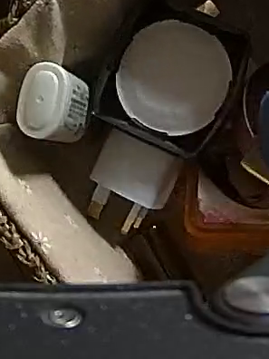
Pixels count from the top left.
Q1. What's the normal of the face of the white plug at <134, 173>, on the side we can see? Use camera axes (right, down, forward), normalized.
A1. (-0.13, 0.06, -0.99)

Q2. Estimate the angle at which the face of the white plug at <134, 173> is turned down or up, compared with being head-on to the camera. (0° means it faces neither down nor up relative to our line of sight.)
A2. down by 3°

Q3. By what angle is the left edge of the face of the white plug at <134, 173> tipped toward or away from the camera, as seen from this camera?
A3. away by 7°

